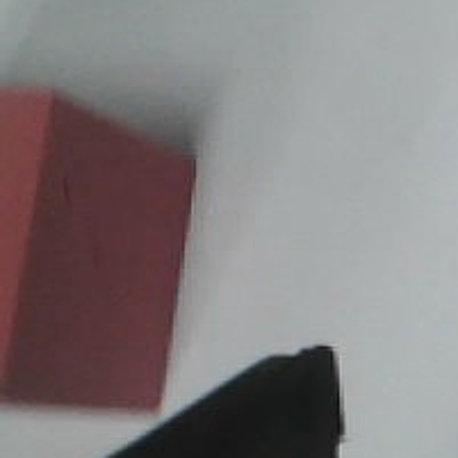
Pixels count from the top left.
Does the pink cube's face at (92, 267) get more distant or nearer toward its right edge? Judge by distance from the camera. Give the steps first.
Normal (right, down, forward): (0.89, 0.09, -0.45)
Result: more distant
